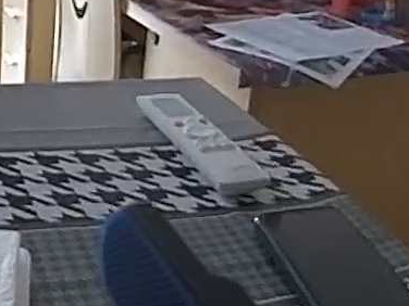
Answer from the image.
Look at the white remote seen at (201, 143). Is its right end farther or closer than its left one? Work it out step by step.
Ends: right (258, 197); left (143, 89)
Axis, left to right (right, down, forward): x=0.46, y=0.42, z=-0.78
Result: closer
